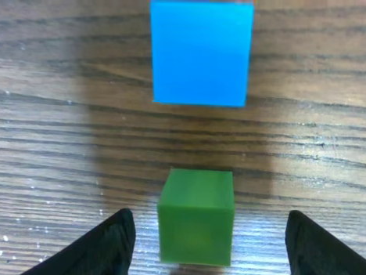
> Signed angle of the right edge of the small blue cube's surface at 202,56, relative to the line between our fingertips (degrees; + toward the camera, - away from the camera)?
3
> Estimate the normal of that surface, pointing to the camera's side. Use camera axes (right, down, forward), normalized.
(-0.17, 0.30, -0.94)
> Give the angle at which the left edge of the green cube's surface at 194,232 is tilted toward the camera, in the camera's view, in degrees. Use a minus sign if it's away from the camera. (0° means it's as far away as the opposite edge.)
-8
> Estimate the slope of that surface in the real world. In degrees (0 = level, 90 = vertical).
6°
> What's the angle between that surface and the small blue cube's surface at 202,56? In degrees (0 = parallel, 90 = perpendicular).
4°
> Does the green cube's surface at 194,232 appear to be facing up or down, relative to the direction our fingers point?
up
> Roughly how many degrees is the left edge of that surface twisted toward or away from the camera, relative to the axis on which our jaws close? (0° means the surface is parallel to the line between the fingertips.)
away from the camera by 3°
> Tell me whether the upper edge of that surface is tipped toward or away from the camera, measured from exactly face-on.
toward the camera
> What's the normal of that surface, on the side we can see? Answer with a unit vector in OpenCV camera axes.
(-0.16, 0.24, -0.96)
